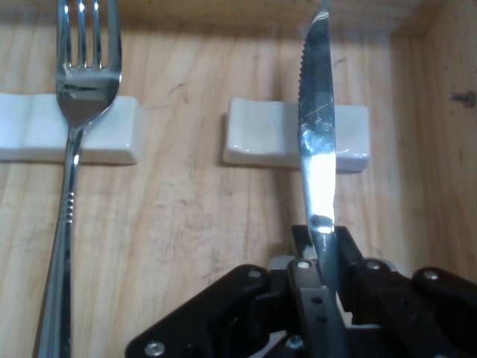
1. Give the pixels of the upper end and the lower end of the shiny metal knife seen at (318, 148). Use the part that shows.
(314, 1) and (323, 288)
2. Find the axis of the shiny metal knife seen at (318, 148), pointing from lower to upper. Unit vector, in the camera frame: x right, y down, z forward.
x=0.02, y=-0.95, z=0.30
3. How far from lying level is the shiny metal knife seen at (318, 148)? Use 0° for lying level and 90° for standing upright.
4 degrees
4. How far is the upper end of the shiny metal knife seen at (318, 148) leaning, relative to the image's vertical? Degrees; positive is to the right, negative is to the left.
-2
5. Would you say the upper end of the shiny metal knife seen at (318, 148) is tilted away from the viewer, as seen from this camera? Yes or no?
Yes
